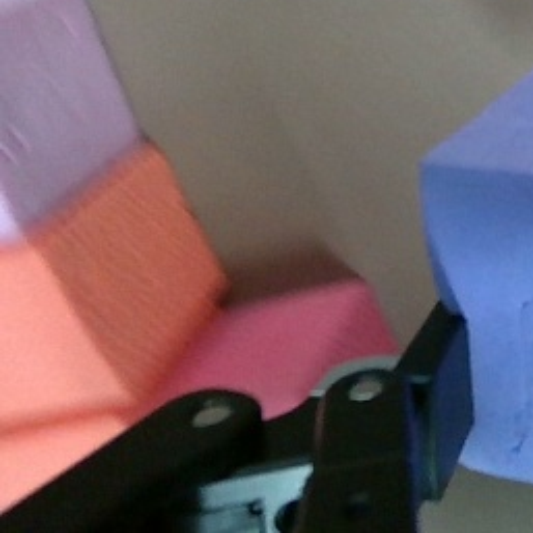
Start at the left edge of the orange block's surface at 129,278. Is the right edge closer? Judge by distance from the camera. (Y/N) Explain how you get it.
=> Normal (right, down, forward): (0.82, -0.08, -0.57)
Result: N
